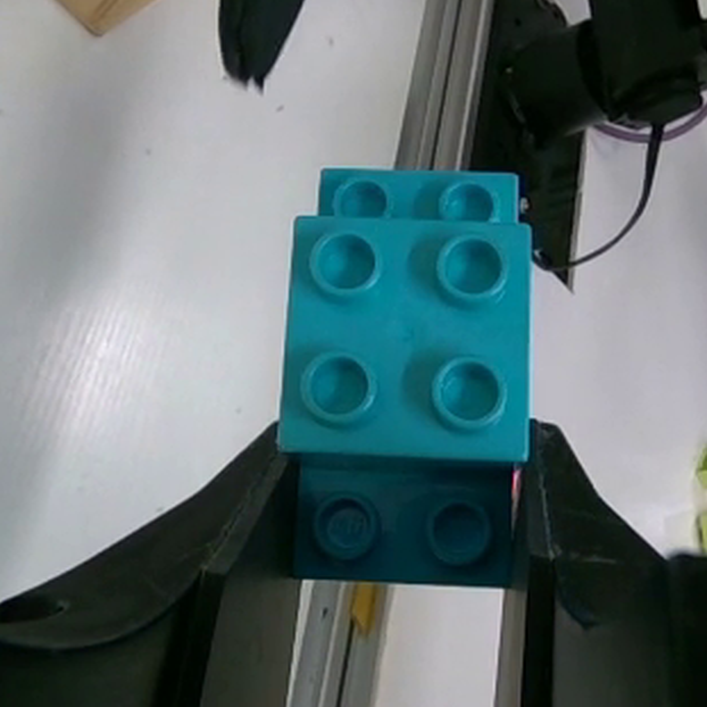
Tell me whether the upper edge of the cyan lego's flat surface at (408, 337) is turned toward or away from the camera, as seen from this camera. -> Away from the camera.
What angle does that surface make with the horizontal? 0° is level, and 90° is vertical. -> 49 deg.
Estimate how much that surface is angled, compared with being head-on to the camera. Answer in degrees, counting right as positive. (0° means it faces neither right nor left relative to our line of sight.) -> -2
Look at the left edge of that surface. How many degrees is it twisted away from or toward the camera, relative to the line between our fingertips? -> 1 deg away from the camera.
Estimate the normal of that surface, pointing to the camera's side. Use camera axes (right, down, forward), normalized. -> (-0.09, -0.17, -0.98)
